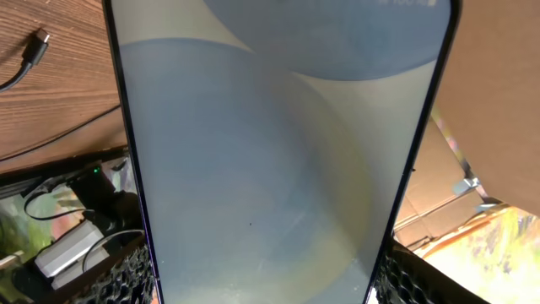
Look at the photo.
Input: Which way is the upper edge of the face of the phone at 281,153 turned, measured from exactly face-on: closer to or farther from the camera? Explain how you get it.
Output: Normal (right, down, forward): [-0.01, 0.40, -0.92]
Result: closer to the camera
